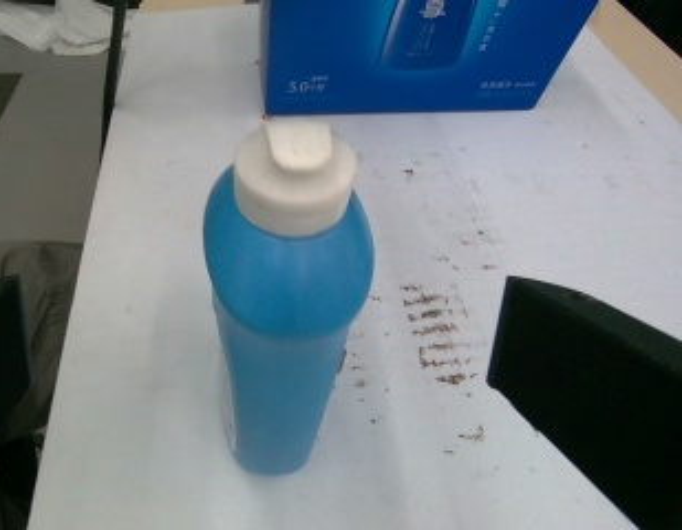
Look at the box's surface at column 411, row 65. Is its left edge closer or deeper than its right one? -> closer
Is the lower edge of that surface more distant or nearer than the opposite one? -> more distant
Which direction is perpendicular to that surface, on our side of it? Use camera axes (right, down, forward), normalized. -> [0.15, 0.80, -0.58]
